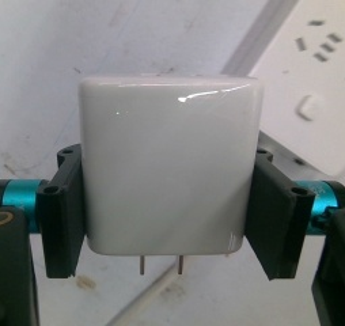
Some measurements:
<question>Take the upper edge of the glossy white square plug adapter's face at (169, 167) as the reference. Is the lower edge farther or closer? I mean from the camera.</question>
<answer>Farther</answer>
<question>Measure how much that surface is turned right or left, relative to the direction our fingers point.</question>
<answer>0 degrees</answer>
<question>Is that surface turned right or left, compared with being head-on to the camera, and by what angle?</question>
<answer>Right by 7 degrees</answer>
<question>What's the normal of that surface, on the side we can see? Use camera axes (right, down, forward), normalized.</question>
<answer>x=0.13, y=0.28, z=-0.95</answer>
